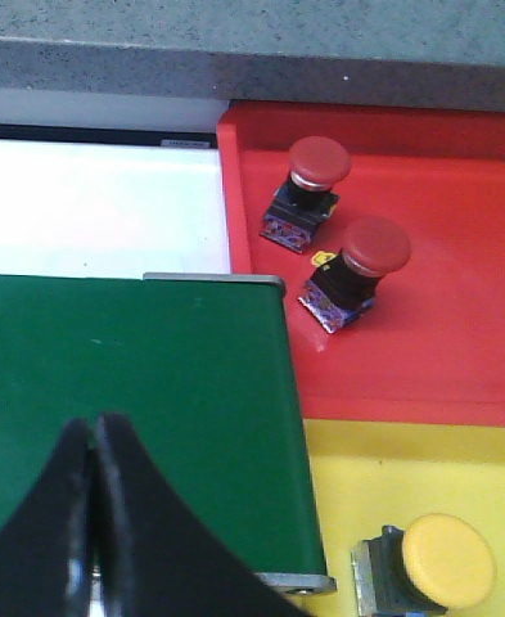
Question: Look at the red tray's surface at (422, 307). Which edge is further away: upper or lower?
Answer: Upper.

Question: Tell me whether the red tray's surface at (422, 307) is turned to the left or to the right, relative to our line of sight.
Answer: Right.

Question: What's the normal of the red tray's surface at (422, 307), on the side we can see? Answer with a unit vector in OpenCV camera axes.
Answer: x=0.23, y=-0.53, z=-0.81

